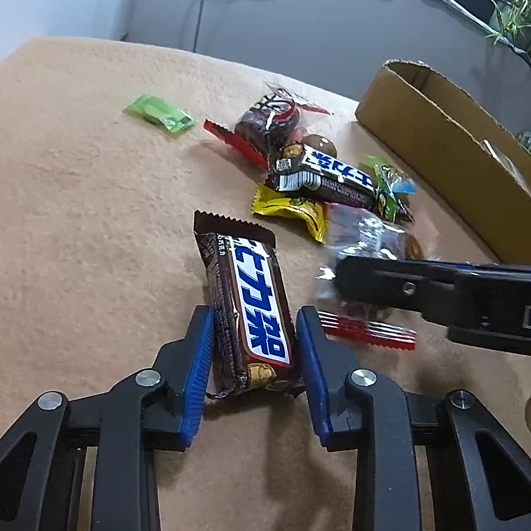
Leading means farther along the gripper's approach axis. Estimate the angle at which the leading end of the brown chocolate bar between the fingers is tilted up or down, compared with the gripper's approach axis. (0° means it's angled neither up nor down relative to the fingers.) 38° up
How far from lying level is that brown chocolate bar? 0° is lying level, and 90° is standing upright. 1°
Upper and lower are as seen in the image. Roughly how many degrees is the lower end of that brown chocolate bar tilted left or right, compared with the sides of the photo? 11° right
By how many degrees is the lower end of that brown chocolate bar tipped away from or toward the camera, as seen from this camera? 26° toward
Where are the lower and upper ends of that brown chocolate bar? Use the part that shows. (267, 400) and (228, 204)
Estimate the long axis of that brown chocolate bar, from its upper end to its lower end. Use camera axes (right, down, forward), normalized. x=0.21, y=0.84, z=-0.49
